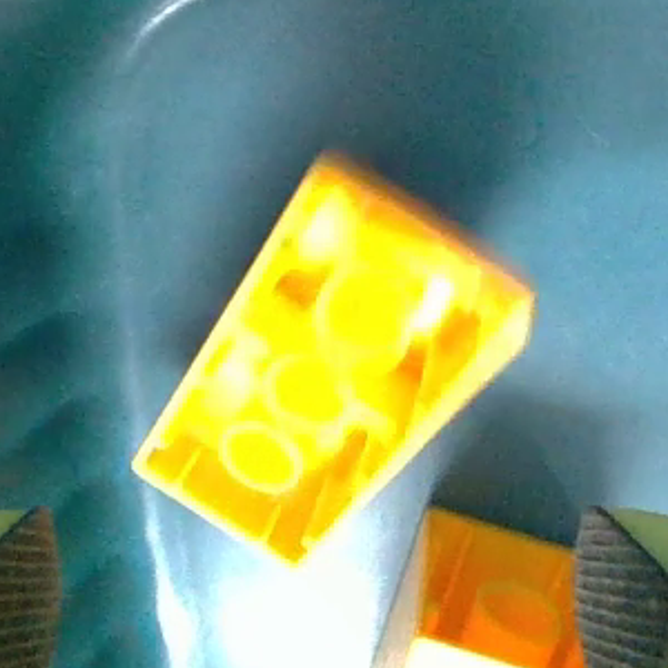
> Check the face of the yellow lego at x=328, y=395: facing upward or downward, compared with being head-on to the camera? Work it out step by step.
Normal (right, down, forward): (-0.20, 0.37, -0.91)
Result: down
